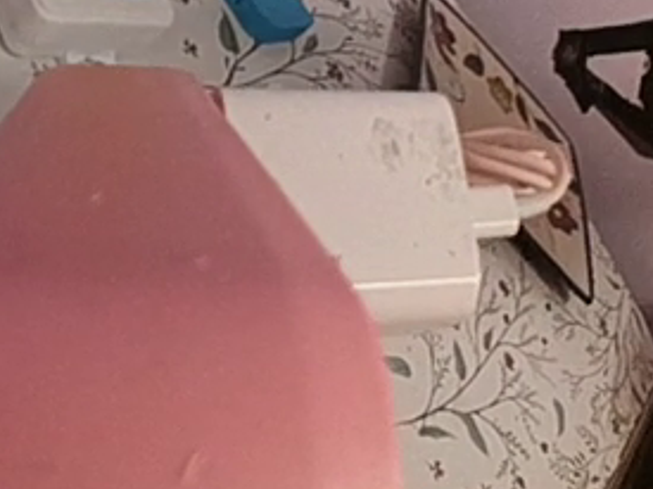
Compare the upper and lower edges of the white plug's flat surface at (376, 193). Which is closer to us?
the lower edge
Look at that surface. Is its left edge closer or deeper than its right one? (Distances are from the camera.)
closer
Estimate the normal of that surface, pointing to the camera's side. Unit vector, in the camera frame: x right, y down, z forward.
[0.27, -0.28, -0.92]
